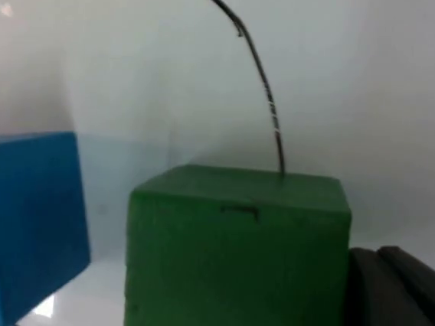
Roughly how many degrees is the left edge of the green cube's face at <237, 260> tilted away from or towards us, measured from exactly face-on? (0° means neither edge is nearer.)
Away by 6 degrees.

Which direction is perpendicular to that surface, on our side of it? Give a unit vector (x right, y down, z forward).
[-0.15, 0.05, -0.99]

